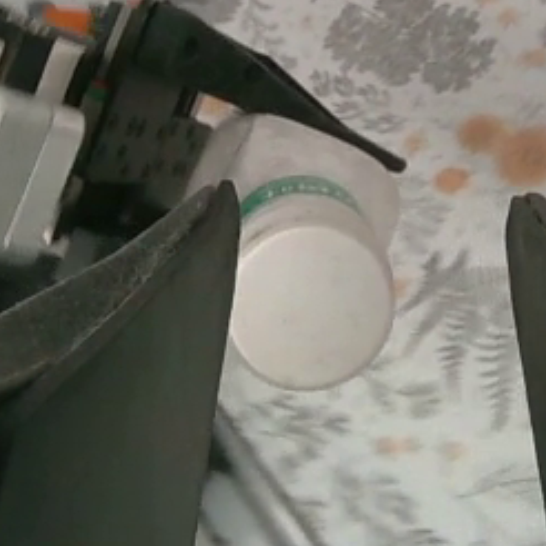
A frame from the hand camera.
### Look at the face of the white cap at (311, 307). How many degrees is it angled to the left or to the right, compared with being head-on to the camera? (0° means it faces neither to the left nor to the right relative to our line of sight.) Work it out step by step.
Normal (right, down, forward): x=0.01, y=0.26, z=-0.97
Result: right by 3°

